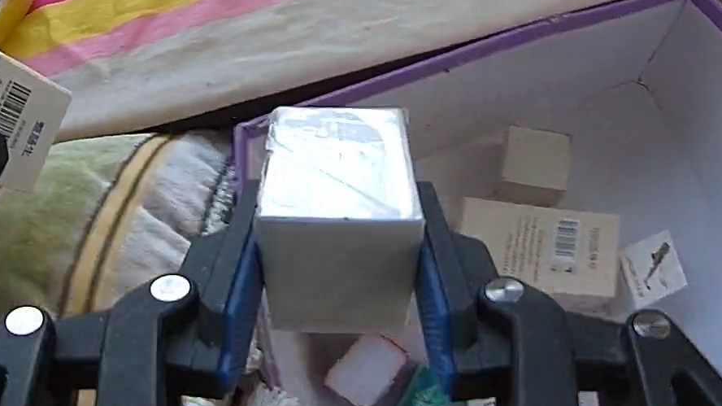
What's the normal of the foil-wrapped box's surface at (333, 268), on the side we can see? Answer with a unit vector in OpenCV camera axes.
x=-0.01, y=0.66, z=-0.75

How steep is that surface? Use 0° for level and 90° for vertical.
60 degrees

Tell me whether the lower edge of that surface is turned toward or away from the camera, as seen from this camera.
away

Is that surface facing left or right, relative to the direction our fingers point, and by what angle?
3 degrees left

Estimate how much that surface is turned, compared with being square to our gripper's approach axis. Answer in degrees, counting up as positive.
-11

